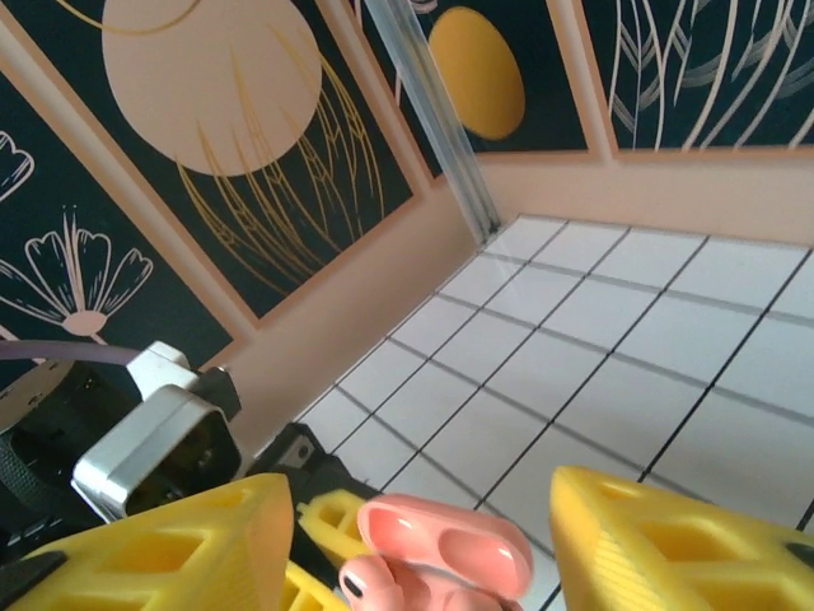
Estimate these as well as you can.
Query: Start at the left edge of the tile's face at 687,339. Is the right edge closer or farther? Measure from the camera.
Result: Closer
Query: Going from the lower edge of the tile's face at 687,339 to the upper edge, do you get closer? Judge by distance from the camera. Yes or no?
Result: No
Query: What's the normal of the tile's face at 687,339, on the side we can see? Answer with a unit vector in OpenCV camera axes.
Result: [-0.45, -0.73, -0.51]
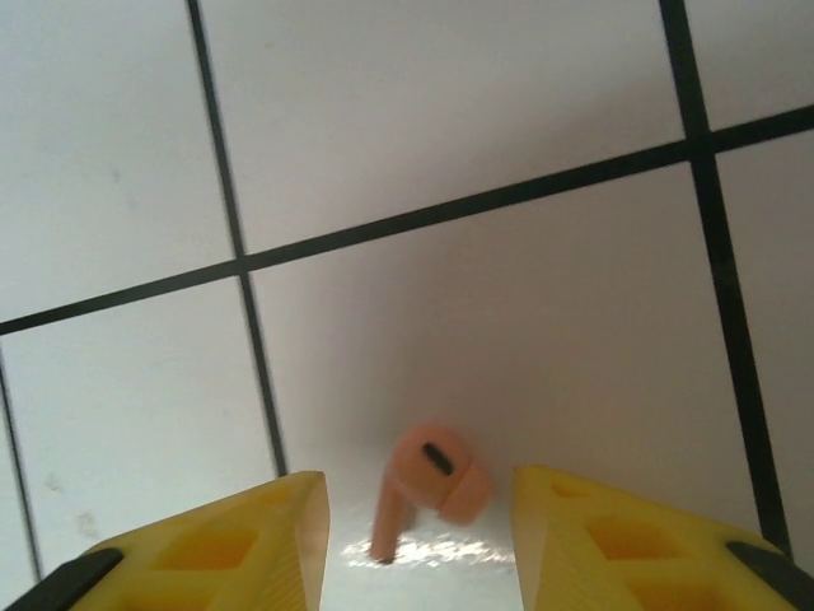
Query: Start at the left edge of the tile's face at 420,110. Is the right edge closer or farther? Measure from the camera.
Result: Closer
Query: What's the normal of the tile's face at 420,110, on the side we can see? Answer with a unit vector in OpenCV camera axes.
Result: [-0.35, 0.06, -0.94]
